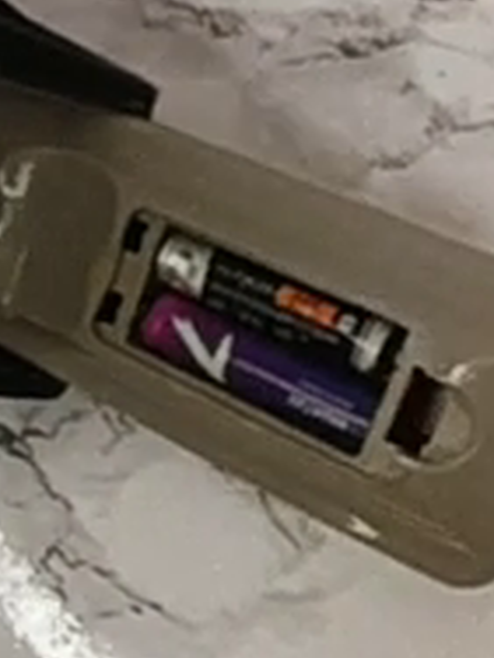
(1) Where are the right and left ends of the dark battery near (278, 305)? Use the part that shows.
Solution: (399, 358) and (157, 251)
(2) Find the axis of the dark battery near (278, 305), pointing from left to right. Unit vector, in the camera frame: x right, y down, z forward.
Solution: x=0.84, y=0.39, z=-0.39
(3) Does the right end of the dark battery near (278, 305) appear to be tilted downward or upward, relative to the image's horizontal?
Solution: down
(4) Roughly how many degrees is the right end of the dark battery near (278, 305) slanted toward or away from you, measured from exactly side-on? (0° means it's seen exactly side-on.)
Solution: toward by 22 deg
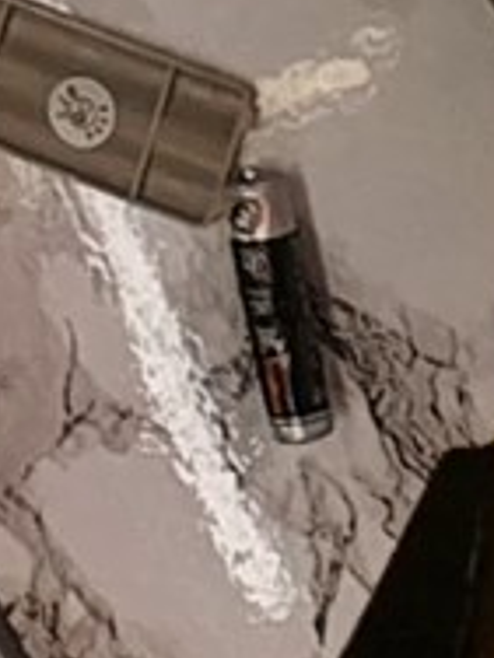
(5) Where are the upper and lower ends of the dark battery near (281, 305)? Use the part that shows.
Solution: (257, 167) and (309, 442)
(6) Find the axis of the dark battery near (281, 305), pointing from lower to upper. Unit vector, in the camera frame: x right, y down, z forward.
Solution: x=-0.17, y=-0.96, z=-0.22
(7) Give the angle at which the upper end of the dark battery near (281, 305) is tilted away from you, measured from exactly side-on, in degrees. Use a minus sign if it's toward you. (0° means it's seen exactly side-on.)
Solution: -12
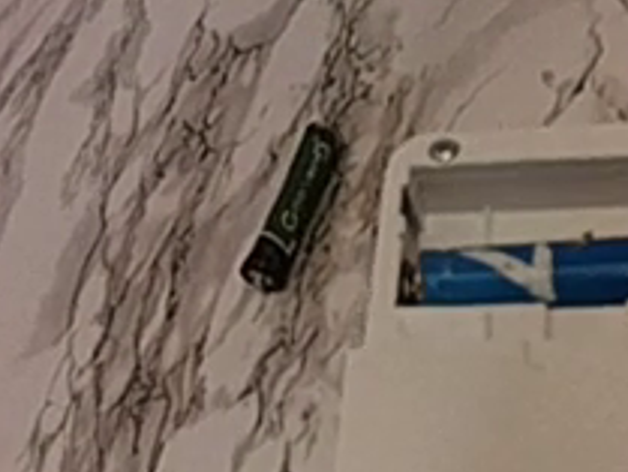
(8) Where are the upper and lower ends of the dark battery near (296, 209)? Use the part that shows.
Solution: (332, 130) and (261, 289)
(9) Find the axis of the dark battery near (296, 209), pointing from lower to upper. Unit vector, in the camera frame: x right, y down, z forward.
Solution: x=0.36, y=-0.83, z=0.42
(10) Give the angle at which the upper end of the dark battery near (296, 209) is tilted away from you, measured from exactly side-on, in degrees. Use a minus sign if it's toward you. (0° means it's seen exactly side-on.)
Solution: 26
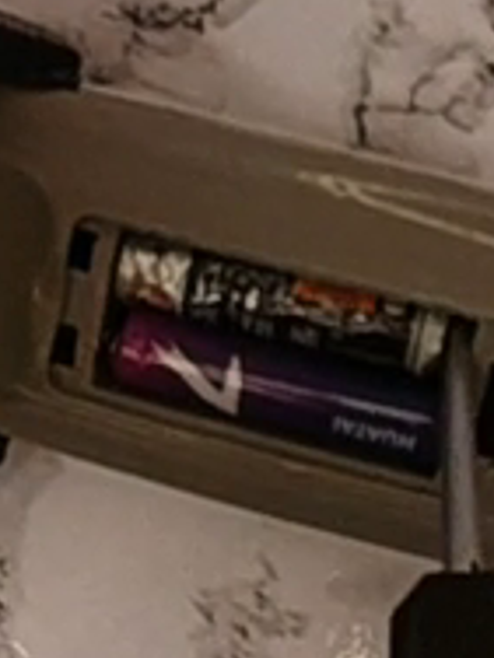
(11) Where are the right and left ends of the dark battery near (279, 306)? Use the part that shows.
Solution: (443, 347) and (116, 264)
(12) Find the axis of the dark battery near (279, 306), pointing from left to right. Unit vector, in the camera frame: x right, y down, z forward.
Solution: x=0.96, y=0.24, z=-0.16
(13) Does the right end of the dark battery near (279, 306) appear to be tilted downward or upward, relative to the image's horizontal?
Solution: down
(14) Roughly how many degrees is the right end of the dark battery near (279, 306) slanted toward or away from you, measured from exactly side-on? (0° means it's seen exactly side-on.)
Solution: toward by 8 deg
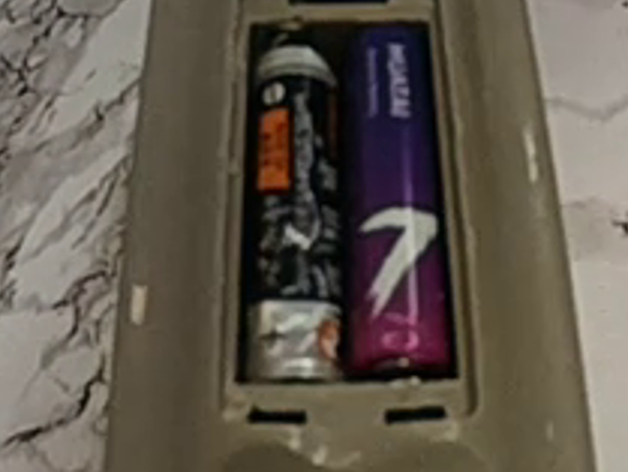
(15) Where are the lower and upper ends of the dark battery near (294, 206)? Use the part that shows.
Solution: (291, 381) and (298, 31)
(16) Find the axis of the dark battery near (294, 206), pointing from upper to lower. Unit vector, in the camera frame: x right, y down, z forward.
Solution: x=-0.01, y=0.88, z=-0.48
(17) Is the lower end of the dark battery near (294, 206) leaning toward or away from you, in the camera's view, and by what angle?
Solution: toward by 31 deg
